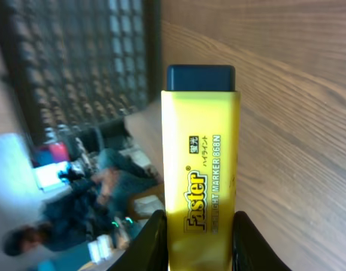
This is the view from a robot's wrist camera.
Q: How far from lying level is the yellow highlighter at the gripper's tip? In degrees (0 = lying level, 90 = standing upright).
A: 8°
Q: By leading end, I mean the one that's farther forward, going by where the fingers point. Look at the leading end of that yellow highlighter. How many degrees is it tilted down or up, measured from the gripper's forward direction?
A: up by 75°
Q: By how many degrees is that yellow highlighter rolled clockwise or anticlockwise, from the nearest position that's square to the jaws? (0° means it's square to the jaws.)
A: anticlockwise by 1°
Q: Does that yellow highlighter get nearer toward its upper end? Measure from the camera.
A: yes
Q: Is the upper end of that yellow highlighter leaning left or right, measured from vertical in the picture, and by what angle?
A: left by 1°
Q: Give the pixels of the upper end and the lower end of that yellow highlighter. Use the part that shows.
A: (198, 65) and (201, 270)
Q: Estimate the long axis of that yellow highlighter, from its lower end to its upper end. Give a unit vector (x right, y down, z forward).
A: [-0.03, -0.99, -0.16]
